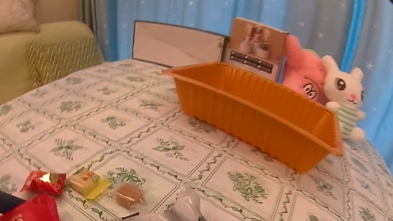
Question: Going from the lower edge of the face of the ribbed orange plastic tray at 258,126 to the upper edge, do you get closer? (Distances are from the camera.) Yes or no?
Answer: yes

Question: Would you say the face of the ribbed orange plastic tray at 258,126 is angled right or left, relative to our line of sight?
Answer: left

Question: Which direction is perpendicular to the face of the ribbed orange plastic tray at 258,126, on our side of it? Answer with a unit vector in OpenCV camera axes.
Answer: (-0.54, 0.54, -0.65)

